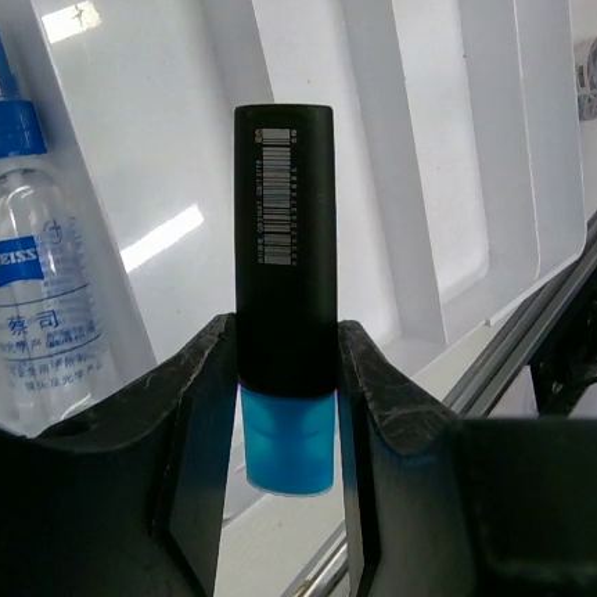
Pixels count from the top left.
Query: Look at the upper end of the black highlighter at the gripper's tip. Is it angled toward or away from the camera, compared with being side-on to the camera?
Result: toward
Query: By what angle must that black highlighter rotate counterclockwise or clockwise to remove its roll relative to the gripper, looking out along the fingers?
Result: turn it clockwise by 2°
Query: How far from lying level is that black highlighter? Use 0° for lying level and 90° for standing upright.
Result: 4°
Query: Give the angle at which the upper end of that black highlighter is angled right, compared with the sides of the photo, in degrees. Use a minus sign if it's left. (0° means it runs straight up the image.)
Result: -2
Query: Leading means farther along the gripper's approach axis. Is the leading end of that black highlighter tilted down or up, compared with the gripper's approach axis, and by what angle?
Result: up by 54°
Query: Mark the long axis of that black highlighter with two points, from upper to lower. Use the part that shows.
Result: x=279, y=104 and x=294, y=496
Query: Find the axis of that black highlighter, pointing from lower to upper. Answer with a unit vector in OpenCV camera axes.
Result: x=-0.03, y=-0.95, z=-0.30
